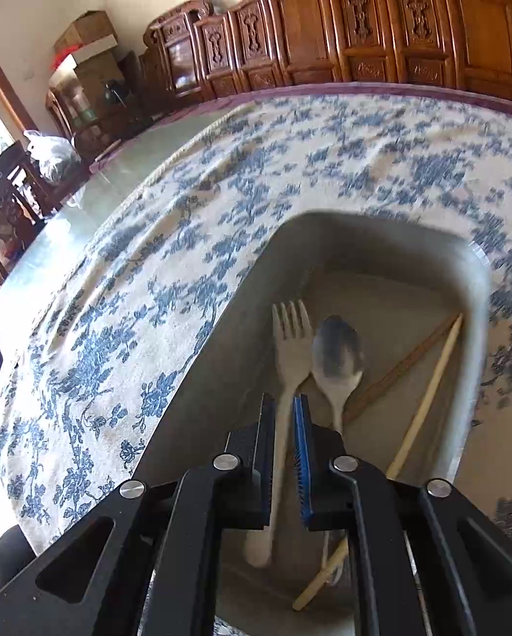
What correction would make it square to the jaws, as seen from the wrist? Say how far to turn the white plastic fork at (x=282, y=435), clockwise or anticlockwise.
Turn it 11 degrees anticlockwise.
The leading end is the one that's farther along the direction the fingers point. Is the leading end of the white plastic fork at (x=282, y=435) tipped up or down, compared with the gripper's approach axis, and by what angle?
50 degrees up.
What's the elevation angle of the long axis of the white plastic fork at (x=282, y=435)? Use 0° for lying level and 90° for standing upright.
4 degrees.
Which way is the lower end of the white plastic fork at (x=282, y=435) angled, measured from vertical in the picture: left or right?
Left.
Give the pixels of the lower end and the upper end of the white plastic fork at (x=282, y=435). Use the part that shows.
(x=261, y=568) and (x=301, y=300)
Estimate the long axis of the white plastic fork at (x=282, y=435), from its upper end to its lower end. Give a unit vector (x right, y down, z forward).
x=-0.18, y=0.88, z=-0.45
